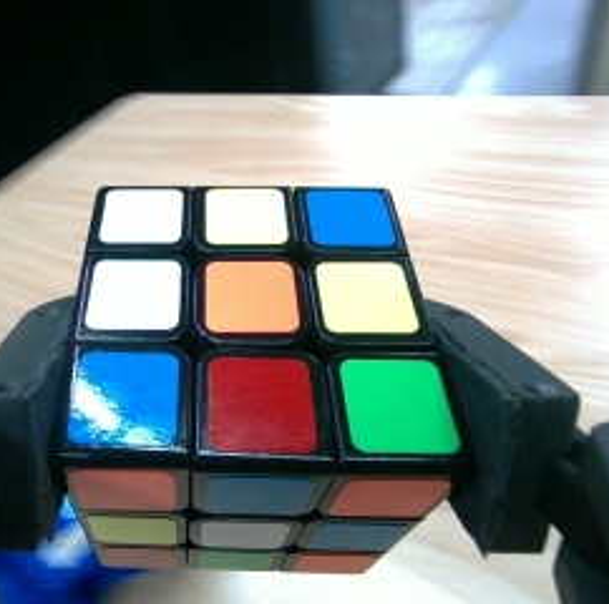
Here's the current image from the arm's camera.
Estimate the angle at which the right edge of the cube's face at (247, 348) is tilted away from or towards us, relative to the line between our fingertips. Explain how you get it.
Normal (right, down, forward): x=0.16, y=-0.56, z=-0.81
Line between the fingertips: x=0.98, y=0.01, z=0.20
Result: 0 degrees
